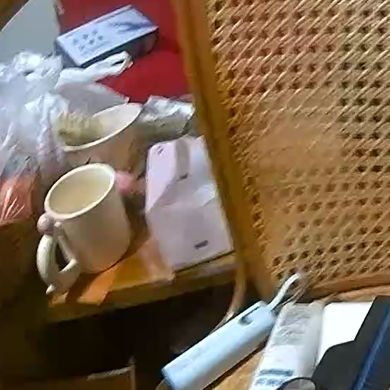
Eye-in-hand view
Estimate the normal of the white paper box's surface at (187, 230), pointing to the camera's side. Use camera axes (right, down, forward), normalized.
x=0.05, y=0.43, z=-0.90
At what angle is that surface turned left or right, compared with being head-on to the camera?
3 degrees right
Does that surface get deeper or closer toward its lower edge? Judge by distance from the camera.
Deeper
